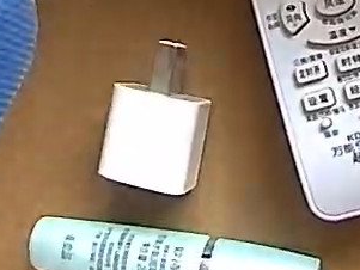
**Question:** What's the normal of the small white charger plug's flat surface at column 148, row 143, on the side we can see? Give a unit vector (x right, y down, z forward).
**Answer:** x=-0.22, y=0.06, z=-0.97

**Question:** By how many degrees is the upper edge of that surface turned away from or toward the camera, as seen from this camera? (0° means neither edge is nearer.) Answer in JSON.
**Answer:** {"direction": "toward", "degrees": 4}

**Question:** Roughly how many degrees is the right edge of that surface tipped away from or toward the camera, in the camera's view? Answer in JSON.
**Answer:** {"direction": "toward", "degrees": 15}

